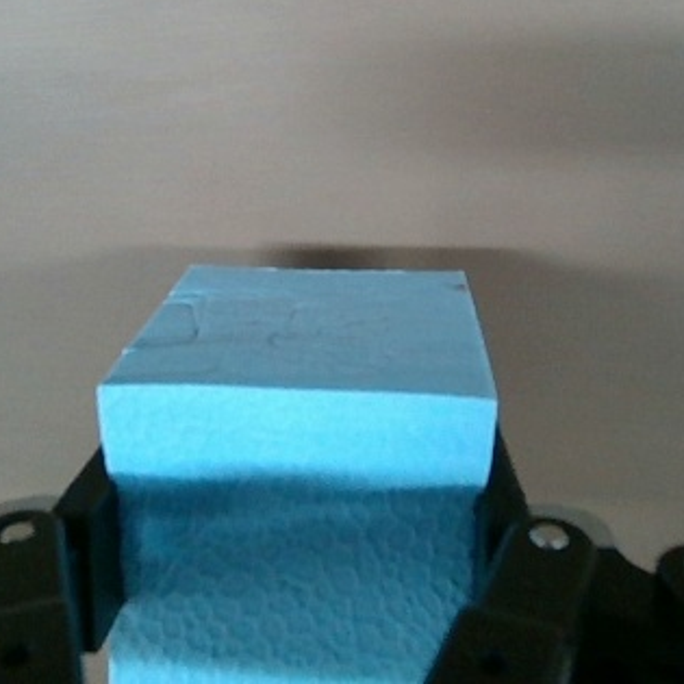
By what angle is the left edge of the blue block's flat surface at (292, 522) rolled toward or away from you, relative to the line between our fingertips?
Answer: 2° away.
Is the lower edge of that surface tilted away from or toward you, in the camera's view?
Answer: Away.
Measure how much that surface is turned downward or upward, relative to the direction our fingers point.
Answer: 6° down.
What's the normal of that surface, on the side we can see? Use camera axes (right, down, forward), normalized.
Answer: (-0.06, 0.38, -0.92)
